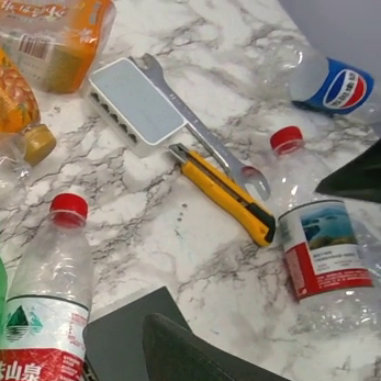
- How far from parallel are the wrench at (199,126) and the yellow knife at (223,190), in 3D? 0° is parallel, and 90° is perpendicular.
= 10°
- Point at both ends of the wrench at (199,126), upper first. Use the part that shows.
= (134,53) and (263,200)
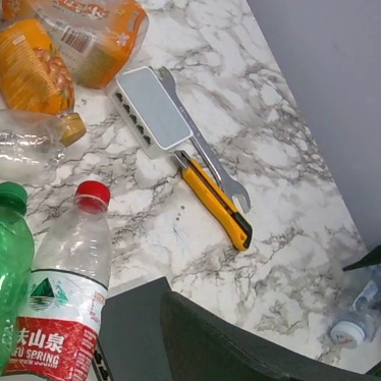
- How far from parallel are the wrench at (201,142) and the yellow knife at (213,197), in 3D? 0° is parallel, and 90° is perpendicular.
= 9°
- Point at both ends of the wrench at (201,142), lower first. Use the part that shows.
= (245,213) and (157,71)
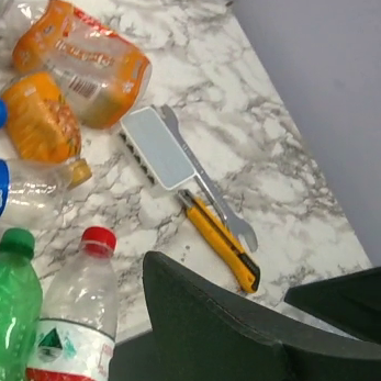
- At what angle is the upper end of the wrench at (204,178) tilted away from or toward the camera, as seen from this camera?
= 1° away
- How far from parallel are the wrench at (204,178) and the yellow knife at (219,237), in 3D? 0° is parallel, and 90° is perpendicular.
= 8°
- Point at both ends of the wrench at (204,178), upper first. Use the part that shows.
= (159,108) and (251,252)
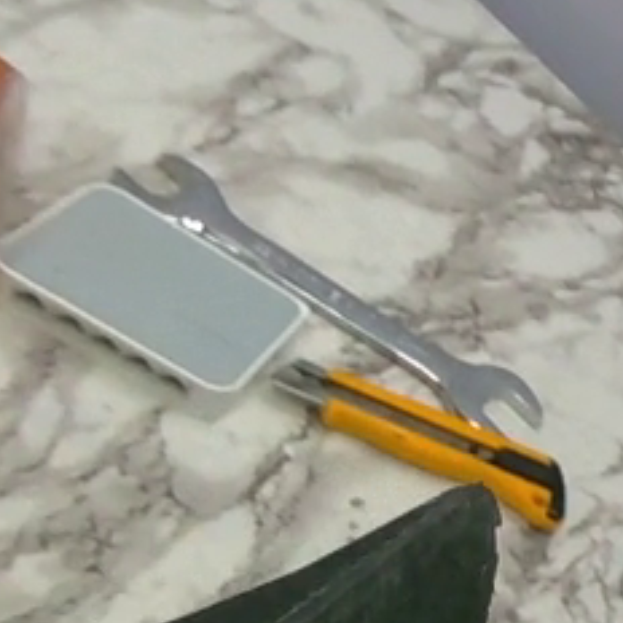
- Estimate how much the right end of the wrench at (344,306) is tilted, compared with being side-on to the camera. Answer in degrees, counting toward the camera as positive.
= 6
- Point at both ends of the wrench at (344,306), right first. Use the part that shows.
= (532,431) and (124,161)
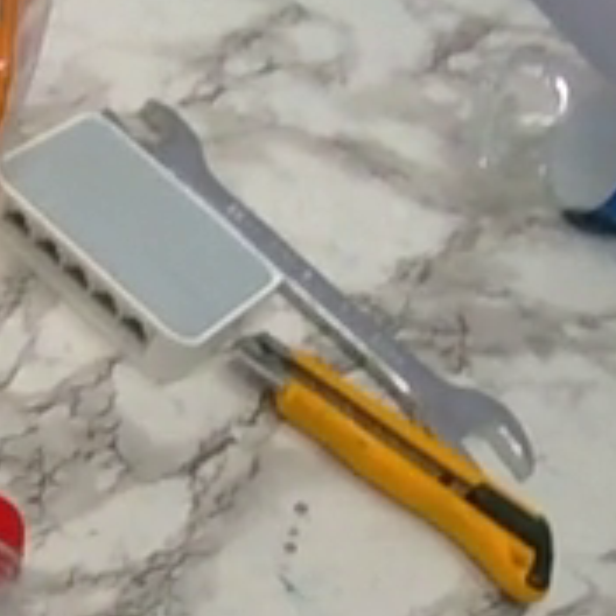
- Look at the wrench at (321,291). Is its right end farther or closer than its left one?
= Closer
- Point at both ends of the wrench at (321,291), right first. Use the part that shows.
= (521,482) and (119,102)
